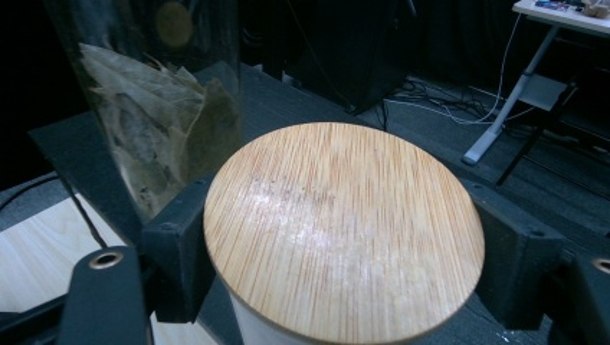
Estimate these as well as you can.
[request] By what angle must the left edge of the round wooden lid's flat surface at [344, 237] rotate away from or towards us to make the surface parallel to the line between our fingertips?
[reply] turn it away from us by 2°
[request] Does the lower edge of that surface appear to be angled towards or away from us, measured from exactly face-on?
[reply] towards us
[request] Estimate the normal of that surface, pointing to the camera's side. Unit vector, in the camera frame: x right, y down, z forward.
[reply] (0.05, -0.72, -0.70)
